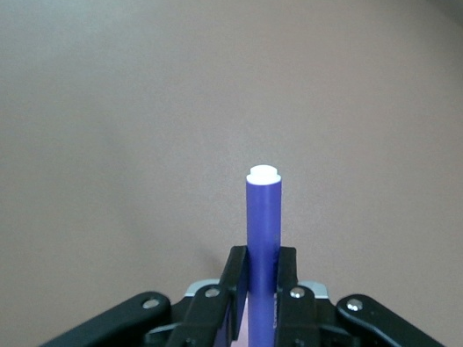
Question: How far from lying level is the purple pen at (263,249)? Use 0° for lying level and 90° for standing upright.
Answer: 33°

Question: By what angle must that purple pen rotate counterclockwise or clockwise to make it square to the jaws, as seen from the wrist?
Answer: turn it counterclockwise by 3°

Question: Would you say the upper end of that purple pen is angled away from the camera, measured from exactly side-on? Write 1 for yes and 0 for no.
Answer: 0

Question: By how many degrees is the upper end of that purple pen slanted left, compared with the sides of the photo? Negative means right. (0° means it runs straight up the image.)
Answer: -1

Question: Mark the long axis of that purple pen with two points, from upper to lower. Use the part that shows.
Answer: (264,165) and (262,346)

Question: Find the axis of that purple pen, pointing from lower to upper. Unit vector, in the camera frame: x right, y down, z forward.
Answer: (-0.01, -0.96, -0.28)

